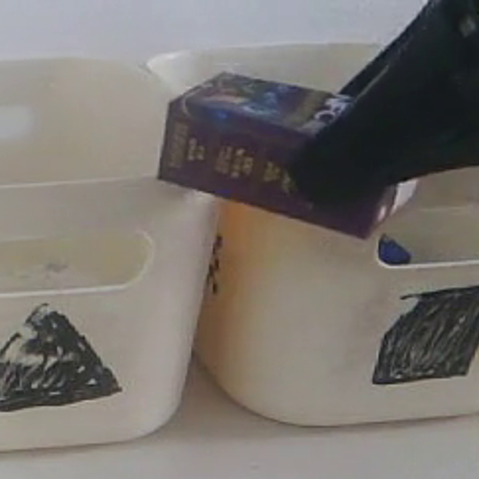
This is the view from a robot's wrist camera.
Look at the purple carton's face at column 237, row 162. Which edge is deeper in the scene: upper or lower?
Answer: The lower edge
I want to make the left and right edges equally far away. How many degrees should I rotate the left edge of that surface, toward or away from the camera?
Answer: Turn it 30 degrees toward the camera
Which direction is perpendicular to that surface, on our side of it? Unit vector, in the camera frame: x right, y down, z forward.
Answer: x=-0.48, y=0.34, z=-0.81
